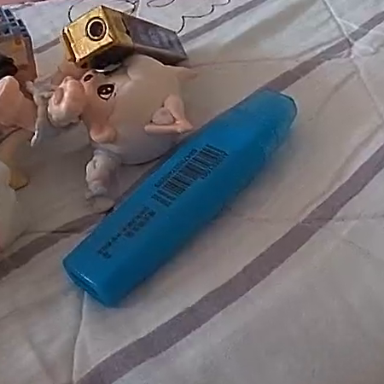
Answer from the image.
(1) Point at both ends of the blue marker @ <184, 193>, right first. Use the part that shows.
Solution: <288, 94> and <80, 290>
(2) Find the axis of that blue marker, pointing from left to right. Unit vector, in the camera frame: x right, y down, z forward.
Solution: [0.65, -0.62, 0.44]
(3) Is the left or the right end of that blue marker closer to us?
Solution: the left end
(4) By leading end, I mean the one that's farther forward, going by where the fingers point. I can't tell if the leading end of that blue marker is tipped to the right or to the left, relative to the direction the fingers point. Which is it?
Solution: to the right
